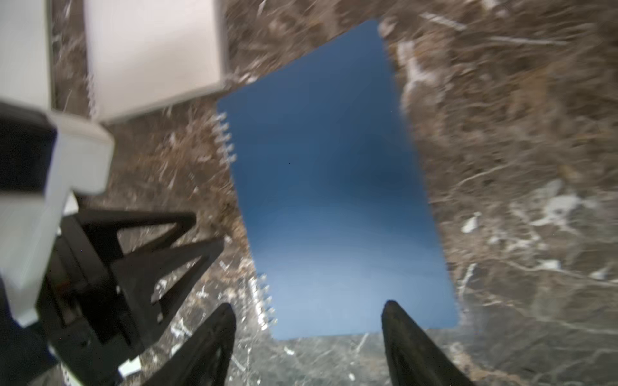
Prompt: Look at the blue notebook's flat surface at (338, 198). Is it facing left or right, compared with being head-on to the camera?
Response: left

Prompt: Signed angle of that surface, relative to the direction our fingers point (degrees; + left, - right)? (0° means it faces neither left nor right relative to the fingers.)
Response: 20

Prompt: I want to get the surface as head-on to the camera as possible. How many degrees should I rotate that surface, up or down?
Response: turn it up by 4°

